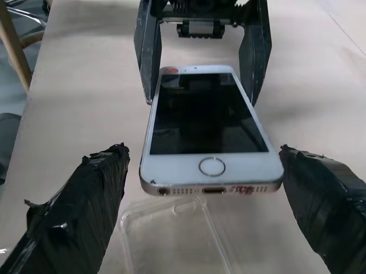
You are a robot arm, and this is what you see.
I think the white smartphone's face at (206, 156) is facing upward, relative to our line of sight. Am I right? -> yes
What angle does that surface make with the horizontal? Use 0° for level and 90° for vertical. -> 16 degrees
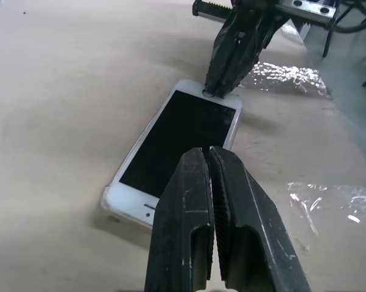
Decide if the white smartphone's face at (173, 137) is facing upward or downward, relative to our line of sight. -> upward
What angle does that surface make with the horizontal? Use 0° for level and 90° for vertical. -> 3 degrees
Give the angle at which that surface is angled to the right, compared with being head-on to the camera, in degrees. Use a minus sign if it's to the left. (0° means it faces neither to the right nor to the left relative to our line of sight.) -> 3
